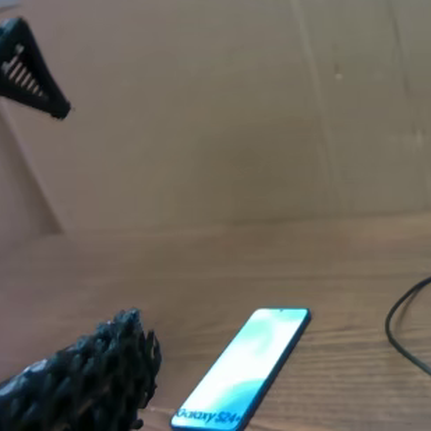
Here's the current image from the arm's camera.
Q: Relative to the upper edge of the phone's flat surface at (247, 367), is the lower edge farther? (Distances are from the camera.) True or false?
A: False
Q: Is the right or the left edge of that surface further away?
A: Left
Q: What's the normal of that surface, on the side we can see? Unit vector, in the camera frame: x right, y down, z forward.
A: x=-0.36, y=-0.87, z=-0.33
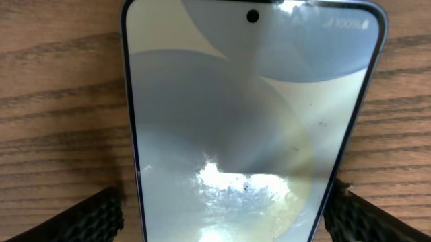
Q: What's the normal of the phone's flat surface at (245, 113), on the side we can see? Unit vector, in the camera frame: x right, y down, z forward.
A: x=-0.04, y=0.41, z=-0.91
